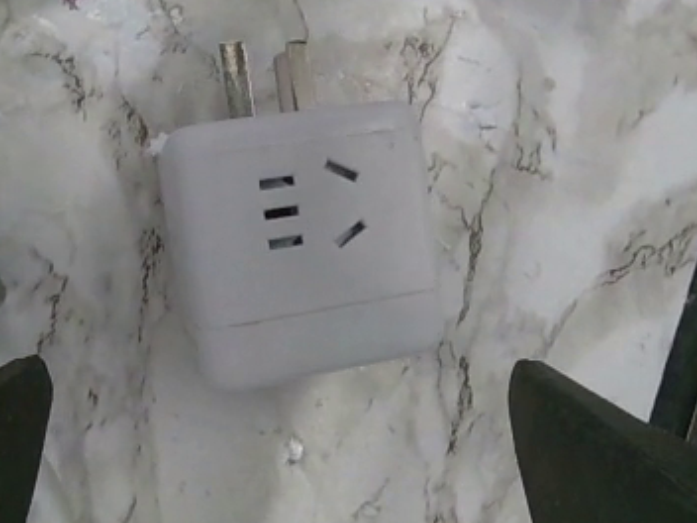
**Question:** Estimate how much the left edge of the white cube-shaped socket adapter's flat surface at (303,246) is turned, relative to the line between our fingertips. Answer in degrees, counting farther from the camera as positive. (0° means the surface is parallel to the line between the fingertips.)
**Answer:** -12

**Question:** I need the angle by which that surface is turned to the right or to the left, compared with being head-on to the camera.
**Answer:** 11° to the right

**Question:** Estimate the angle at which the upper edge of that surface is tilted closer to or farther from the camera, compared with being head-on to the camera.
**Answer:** 2° closer to the camera

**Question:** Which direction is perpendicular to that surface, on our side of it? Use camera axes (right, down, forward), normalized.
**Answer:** [0.25, 0.05, -0.97]

